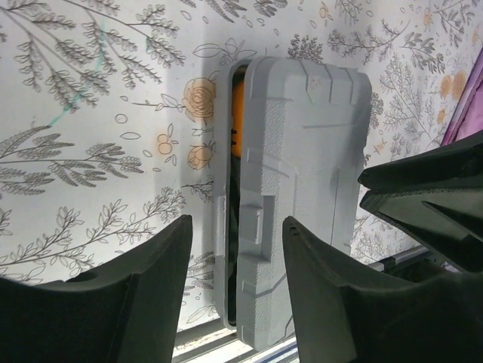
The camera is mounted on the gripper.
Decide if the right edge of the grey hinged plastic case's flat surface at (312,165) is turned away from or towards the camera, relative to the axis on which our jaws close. Away
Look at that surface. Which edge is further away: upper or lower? Lower
